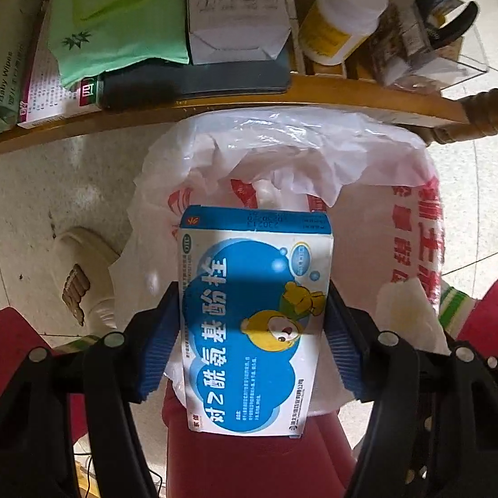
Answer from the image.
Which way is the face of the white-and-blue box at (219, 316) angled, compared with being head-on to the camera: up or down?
Down
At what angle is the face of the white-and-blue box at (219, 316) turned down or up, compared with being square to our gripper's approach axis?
12 degrees up
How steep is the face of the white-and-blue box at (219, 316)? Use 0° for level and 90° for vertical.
8 degrees
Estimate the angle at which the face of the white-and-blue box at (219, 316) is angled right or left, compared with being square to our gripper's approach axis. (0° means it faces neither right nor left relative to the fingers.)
1 degree left
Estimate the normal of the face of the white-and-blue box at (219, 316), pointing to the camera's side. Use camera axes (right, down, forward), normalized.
x=-0.01, y=0.18, z=-0.98
